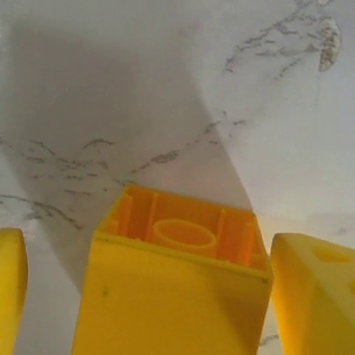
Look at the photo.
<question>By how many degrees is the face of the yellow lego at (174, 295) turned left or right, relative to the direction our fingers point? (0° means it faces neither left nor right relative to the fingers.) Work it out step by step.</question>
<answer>Normal (right, down, forward): [-0.07, 0.20, -0.98]
Fingers: [-0.05, -0.60, 0.80]
Result: left by 8°</answer>
